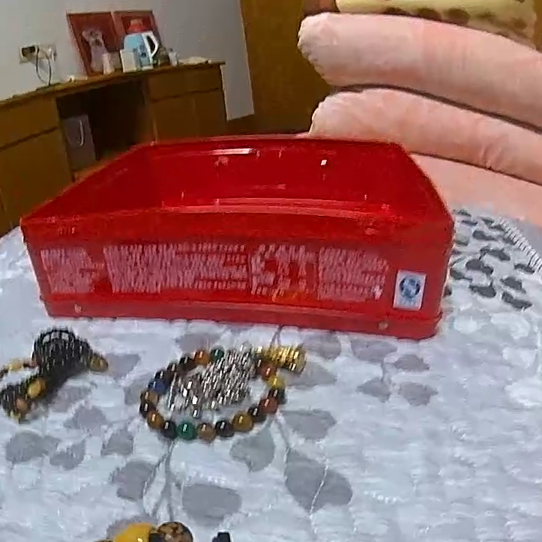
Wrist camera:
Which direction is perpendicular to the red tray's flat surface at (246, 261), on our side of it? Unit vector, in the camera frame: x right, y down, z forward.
(-0.14, 0.43, -0.89)
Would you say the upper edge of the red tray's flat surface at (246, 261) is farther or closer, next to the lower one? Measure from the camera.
closer
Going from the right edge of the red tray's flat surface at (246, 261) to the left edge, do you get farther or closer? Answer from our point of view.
farther
